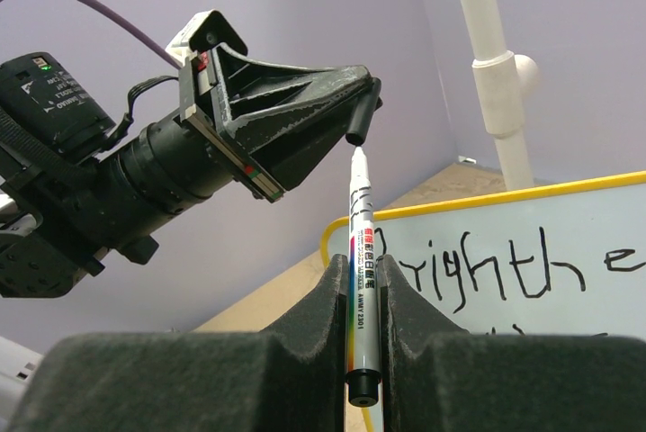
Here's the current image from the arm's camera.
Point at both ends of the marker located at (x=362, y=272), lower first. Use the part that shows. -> (x=364, y=407) and (x=359, y=147)
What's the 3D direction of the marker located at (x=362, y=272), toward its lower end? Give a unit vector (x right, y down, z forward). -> (-0.07, 0.56, -0.83)
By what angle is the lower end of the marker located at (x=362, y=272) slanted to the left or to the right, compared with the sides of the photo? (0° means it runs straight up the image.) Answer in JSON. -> {"direction": "right", "degrees": 1}
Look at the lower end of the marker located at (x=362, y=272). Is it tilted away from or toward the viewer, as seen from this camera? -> Toward
